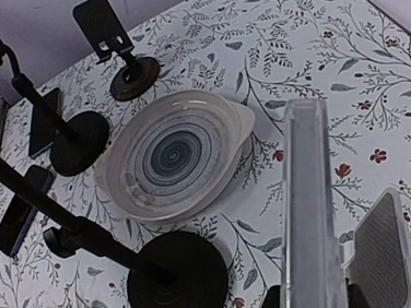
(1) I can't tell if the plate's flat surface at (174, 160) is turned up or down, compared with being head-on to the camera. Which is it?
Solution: up
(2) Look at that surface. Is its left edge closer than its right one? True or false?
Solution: false
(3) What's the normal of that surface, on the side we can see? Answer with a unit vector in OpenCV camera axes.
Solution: (-0.41, -0.53, -0.74)
